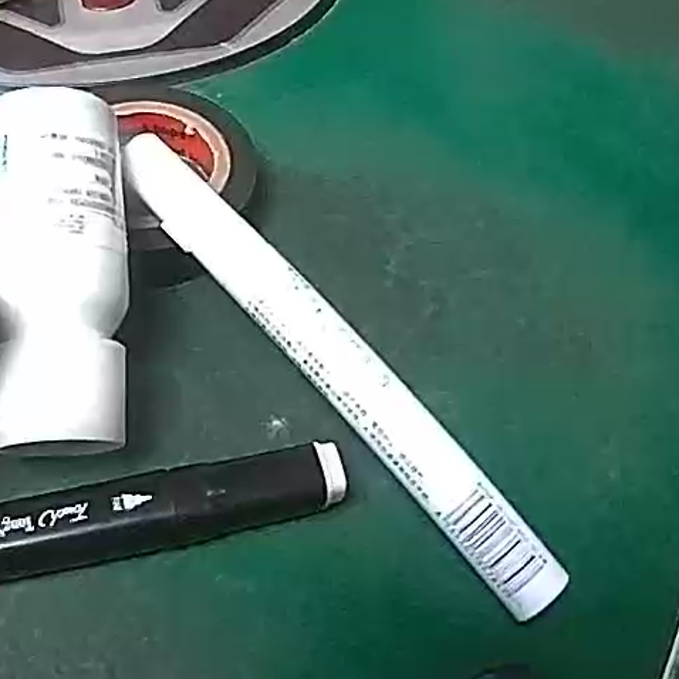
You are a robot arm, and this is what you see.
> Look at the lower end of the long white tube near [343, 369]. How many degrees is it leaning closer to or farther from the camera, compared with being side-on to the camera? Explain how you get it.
Ends: lower [546, 606]; upper [124, 143]
Axis, upper to lower (right, down, forward): x=0.67, y=0.71, z=-0.21
Result: Closer by 12°
